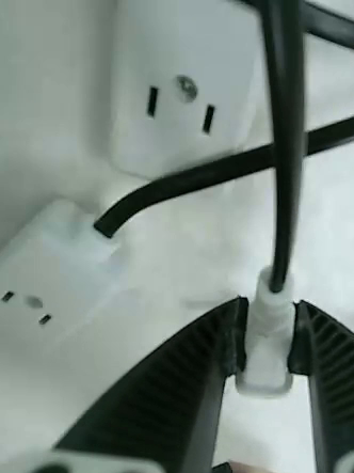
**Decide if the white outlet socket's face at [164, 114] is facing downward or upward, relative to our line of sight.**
downward

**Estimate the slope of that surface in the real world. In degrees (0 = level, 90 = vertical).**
1°

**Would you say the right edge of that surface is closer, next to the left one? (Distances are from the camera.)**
yep

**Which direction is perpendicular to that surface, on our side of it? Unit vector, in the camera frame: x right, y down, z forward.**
(-0.21, 0.60, -0.77)

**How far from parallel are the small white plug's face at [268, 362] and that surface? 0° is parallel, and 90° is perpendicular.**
16°

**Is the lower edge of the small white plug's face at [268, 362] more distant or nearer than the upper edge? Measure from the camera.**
more distant

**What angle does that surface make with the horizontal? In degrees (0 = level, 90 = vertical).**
15°

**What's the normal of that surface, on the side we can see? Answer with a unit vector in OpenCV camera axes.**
(-0.17, 0.36, -0.92)

